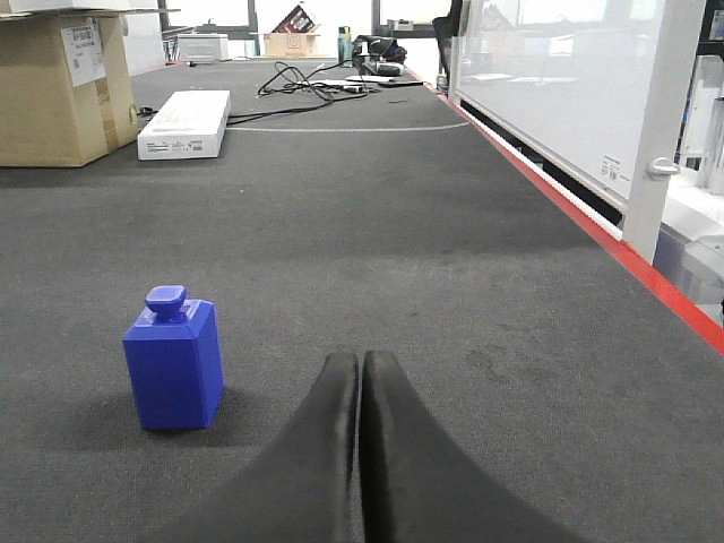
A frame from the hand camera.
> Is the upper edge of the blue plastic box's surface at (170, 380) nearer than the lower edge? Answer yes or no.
yes
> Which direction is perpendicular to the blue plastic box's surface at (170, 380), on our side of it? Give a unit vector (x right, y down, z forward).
[0.00, 0.42, -0.91]
